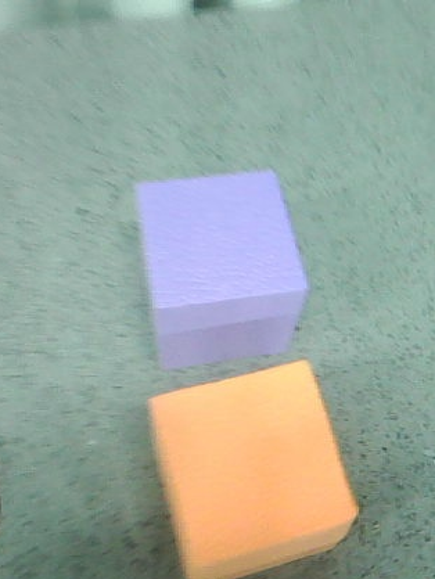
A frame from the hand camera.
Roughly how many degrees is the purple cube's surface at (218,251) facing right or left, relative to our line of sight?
3 degrees right

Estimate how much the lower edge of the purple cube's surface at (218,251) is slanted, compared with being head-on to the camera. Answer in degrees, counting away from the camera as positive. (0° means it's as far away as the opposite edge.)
-31

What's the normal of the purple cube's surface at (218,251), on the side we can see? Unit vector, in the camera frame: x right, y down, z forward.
(0.05, -0.47, -0.88)

